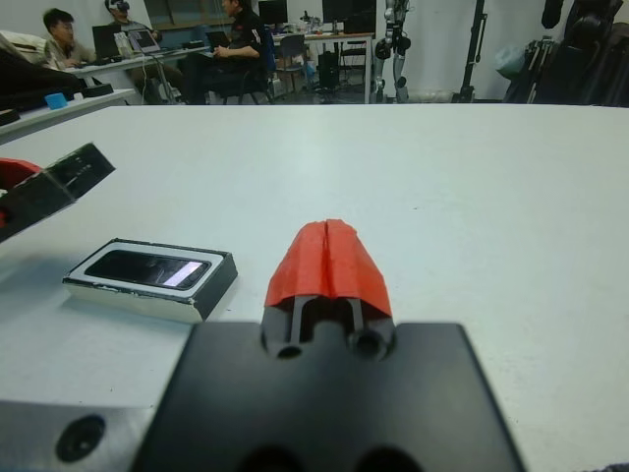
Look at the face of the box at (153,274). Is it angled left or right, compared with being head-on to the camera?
Left.
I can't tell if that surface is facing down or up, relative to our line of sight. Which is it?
Up.
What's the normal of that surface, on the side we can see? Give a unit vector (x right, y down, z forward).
[-0.08, -0.82, -0.56]
